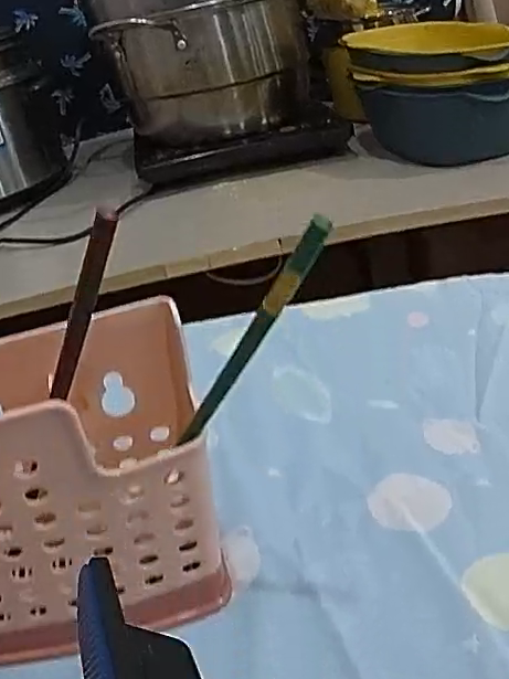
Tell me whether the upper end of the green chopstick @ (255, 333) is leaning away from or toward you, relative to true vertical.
toward
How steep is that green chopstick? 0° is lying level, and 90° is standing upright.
55 degrees
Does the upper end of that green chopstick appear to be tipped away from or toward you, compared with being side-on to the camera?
toward
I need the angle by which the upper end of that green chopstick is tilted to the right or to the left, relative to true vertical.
right by 33 degrees
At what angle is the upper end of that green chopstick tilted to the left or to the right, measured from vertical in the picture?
right by 33 degrees
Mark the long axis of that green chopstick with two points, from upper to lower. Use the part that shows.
(326, 218) and (180, 447)
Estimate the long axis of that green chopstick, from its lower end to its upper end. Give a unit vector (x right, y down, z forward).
[0.44, -0.67, -0.59]
